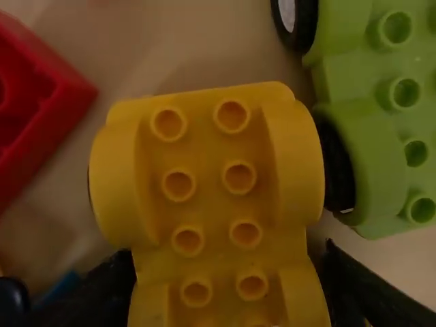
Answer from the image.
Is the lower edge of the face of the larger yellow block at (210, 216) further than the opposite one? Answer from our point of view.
Yep
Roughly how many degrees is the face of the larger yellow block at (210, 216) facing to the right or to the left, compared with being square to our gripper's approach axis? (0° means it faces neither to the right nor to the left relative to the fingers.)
To the right by 2 degrees
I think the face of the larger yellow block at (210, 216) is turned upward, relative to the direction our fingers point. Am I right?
Yep
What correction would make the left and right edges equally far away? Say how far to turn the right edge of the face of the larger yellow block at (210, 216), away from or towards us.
Turn it away from us by 1 degree
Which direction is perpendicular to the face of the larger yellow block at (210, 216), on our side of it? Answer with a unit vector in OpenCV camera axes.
[0.00, 0.14, -0.99]
